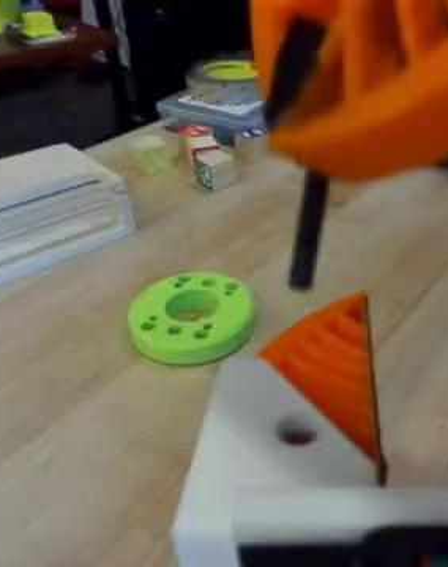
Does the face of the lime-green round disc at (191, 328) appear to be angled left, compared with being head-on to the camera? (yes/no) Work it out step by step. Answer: Normal (right, down, forward): (-0.10, -0.80, -0.60)
Result: Yes.
